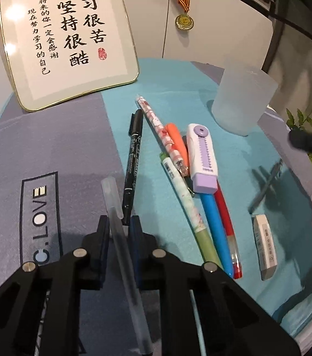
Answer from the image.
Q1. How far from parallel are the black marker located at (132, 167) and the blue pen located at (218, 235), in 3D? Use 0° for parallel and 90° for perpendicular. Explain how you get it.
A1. Ends: lower (125, 225); upper (138, 108)
Axis, upper to lower (right, down, forward): [-0.03, 0.86, -0.51]
Other ends: upper (204, 192); lower (229, 278)
Other axis, lower to upper: [-0.25, -0.82, 0.51]
Result: 16 deg

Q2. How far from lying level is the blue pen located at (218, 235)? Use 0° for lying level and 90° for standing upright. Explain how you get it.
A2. Ends: upper (204, 192); lower (229, 278)
Axis, lower to upper (right, down, forward): [-0.25, -0.82, 0.51]
Up: [0.19, -0.53, -0.83]
Result: 2 deg

